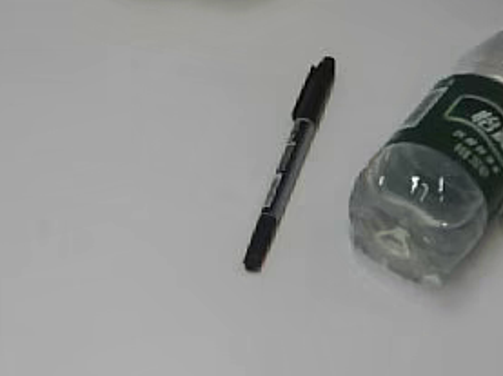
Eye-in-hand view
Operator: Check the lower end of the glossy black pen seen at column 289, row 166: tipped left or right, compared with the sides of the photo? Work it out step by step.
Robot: Ends: lower column 251, row 272; upper column 329, row 56
Result: left
